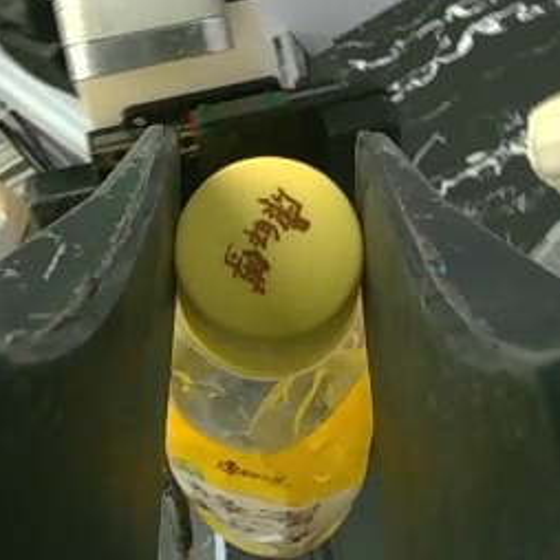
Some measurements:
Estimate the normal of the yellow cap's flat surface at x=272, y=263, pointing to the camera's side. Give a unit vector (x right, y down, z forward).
x=0.06, y=-0.25, z=-0.97

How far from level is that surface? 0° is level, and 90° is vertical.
40°

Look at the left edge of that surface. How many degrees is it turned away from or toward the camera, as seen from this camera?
Toward by 3°

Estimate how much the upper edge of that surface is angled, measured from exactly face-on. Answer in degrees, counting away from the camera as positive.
15

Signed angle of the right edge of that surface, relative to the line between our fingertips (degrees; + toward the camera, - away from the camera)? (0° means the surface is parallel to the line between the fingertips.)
-4

